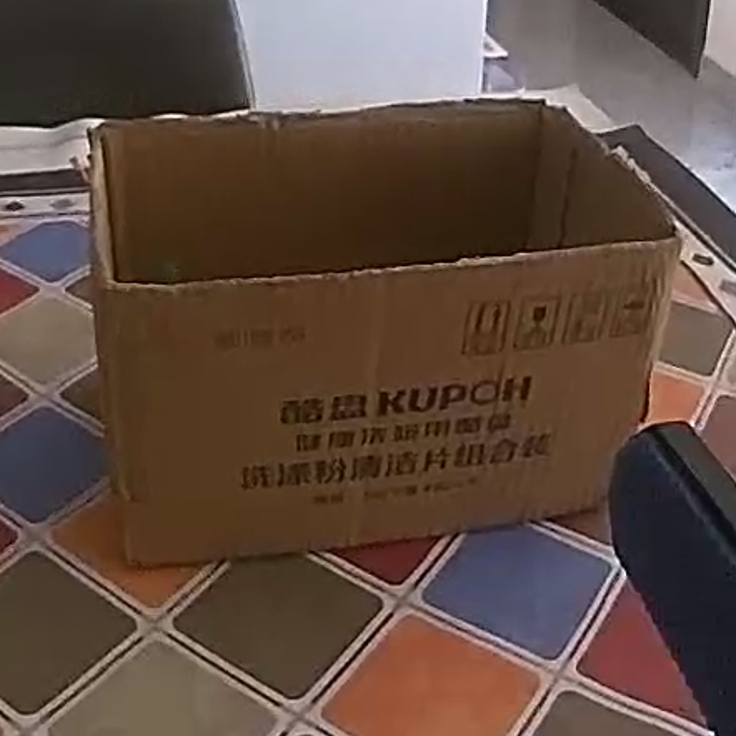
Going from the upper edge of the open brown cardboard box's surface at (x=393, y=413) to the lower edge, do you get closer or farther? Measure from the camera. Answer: farther
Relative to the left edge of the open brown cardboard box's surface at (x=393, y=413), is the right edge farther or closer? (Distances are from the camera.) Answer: farther
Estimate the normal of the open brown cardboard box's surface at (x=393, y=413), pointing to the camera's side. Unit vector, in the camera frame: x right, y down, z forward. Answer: x=0.21, y=0.61, z=-0.76
